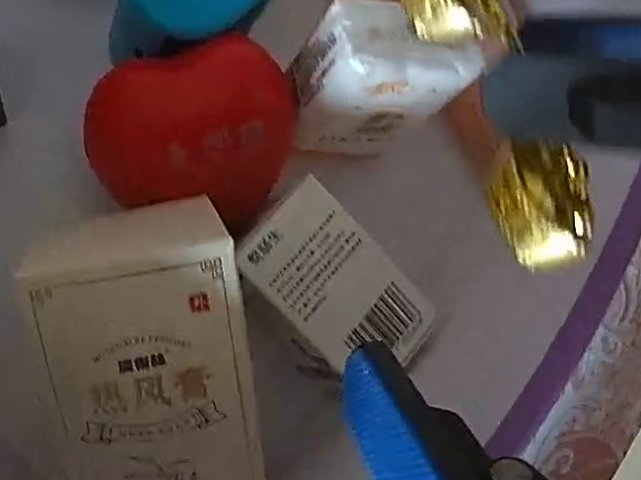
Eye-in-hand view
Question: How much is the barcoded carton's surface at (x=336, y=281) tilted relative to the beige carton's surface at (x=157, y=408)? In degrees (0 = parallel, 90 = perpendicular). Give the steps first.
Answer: Normal (right, down, forward): [0.43, -0.16, -0.89]
Other normal: [0.31, 0.23, -0.92]
Result: 24°

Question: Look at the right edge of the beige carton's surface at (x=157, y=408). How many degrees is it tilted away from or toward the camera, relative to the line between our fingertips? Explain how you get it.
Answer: Normal (right, down, forward): [0.31, 0.23, -0.92]
Line between the fingertips: [0.96, -0.01, 0.27]
Result: 2° away

